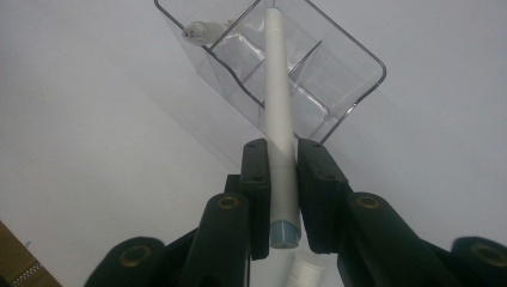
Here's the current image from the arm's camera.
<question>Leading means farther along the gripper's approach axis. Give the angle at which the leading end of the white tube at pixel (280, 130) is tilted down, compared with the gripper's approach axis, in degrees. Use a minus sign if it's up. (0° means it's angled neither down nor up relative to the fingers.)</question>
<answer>-44</answer>
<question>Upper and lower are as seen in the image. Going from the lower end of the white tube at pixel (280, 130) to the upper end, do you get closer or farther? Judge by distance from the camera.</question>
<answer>Farther.</answer>
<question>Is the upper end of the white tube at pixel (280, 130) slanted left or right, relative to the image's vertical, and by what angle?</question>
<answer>4 degrees left.</answer>
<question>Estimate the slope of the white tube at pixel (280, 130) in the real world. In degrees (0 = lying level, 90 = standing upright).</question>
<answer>21 degrees.</answer>
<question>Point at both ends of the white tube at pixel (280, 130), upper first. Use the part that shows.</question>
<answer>(271, 8) and (287, 248)</answer>
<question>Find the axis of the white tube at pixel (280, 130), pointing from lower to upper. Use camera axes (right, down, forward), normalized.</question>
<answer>(-0.01, -0.88, 0.47)</answer>
